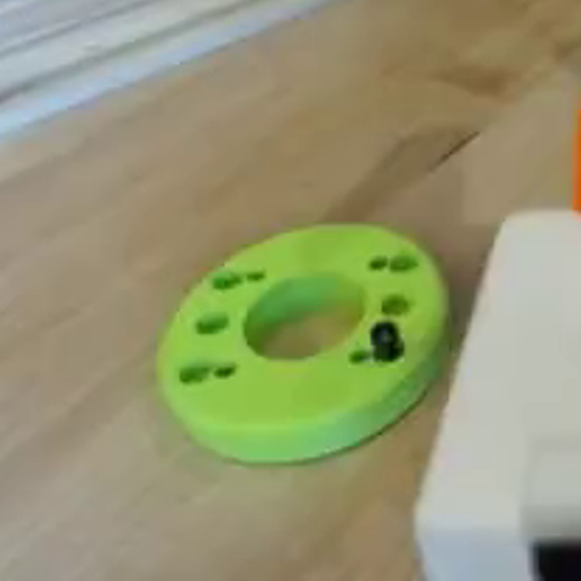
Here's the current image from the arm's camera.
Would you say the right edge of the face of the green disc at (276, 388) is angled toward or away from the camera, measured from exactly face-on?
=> toward
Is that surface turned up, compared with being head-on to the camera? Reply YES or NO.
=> YES
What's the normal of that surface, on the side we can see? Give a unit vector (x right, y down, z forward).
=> [-0.25, -0.68, -0.69]
